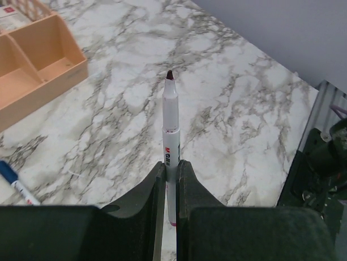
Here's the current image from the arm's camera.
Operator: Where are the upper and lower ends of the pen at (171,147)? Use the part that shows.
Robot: (169,70) and (172,226)
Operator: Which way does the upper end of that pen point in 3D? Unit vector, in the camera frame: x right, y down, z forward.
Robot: [-0.01, -0.84, -0.55]
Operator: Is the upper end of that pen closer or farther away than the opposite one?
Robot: Closer
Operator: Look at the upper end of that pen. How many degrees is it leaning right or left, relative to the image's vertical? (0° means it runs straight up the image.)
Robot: Left by 1 degree
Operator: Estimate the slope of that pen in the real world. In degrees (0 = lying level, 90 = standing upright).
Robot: 61 degrees
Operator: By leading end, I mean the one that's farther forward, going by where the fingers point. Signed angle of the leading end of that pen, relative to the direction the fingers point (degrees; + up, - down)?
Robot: 75
